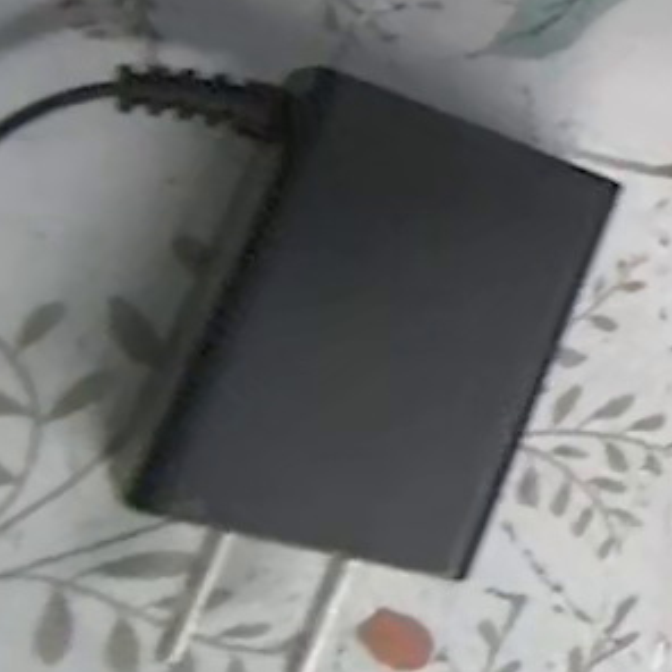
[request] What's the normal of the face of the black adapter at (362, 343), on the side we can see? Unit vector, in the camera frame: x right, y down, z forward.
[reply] x=0.16, y=0.09, z=-0.98
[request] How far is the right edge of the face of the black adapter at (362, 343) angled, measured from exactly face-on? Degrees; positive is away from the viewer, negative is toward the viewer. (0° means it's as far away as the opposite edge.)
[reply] 10
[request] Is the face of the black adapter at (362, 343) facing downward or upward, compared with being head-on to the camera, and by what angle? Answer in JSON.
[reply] {"direction": "down", "degrees": 5}
